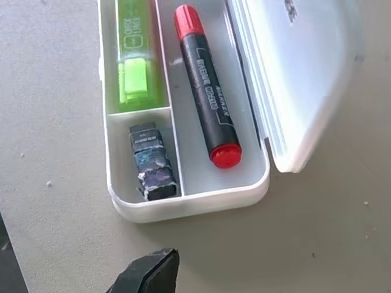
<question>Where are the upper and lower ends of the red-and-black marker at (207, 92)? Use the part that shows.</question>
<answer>(181, 5) and (230, 167)</answer>
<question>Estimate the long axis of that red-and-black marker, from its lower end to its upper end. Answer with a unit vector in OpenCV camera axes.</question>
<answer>x=-0.20, y=-0.78, z=0.60</answer>
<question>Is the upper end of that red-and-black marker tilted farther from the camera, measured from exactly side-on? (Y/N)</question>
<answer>Y</answer>
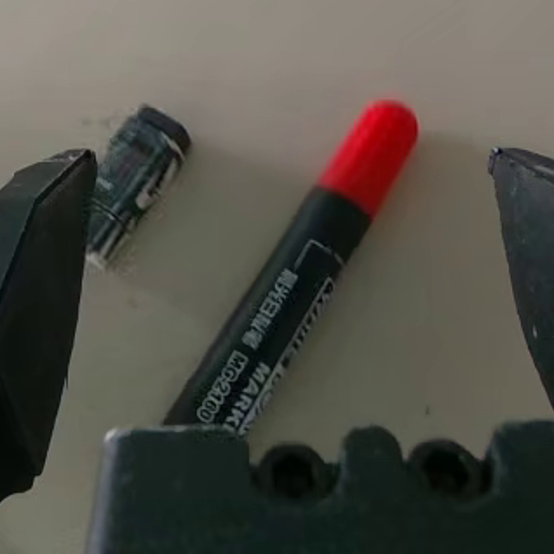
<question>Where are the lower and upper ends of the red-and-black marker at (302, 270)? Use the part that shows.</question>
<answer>(193, 444) and (403, 106)</answer>
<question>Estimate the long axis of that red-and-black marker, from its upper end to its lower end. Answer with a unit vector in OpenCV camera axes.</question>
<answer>x=-0.53, y=0.82, z=-0.22</answer>
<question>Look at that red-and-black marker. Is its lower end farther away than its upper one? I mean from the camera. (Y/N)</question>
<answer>N</answer>
